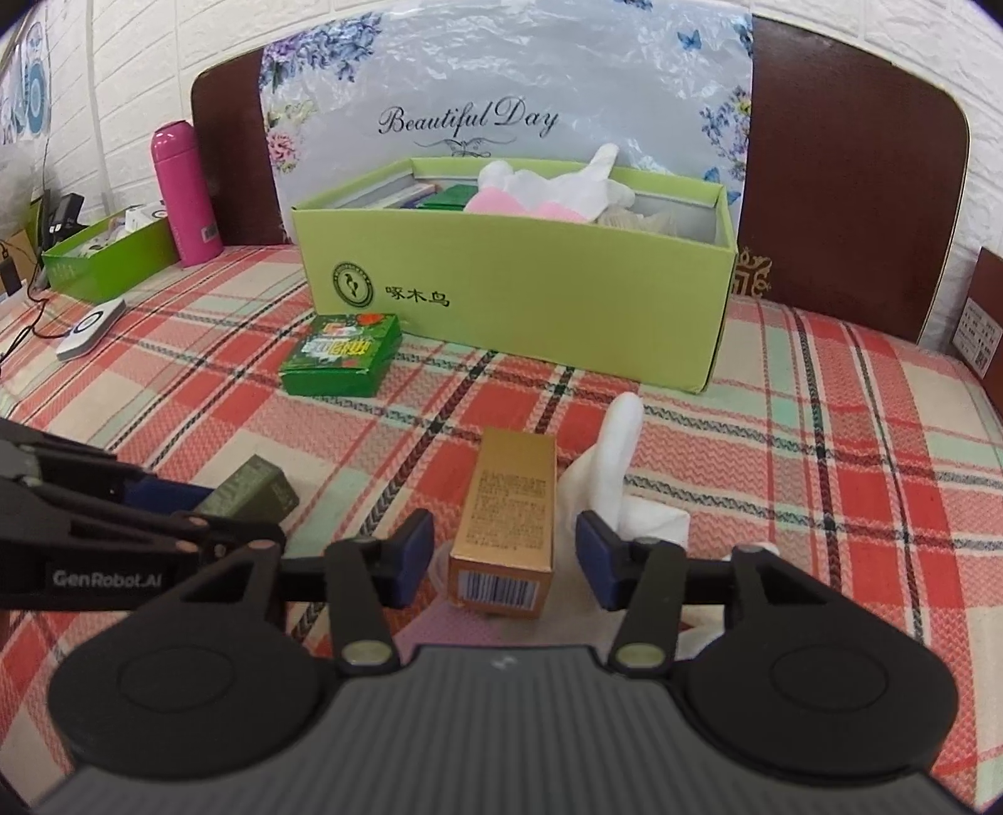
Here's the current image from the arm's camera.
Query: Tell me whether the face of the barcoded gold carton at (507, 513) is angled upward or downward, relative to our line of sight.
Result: upward
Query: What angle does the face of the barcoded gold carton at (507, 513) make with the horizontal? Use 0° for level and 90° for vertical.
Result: 8°
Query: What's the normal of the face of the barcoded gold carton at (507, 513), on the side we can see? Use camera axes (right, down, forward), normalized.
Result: x=0.04, y=-0.82, z=-0.57
